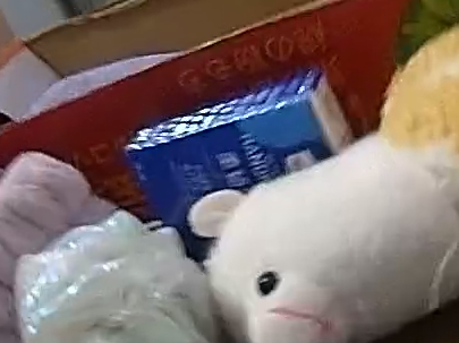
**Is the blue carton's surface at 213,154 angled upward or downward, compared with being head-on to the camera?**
downward

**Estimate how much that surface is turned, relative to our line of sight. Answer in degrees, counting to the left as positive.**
22

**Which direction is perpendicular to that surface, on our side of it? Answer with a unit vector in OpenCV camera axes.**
[-0.33, 0.34, -0.88]

